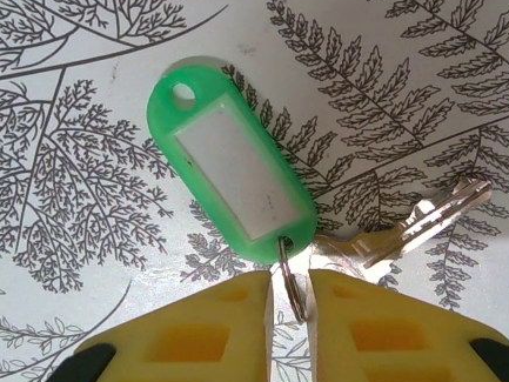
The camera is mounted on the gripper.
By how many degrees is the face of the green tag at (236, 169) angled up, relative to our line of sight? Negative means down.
-15
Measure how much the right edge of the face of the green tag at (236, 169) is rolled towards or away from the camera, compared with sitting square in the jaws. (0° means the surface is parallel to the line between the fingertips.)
Towards the camera by 3 degrees.
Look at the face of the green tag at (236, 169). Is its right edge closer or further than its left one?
Closer.
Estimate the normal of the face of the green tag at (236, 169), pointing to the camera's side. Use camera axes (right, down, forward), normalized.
(-0.11, 0.29, -0.95)
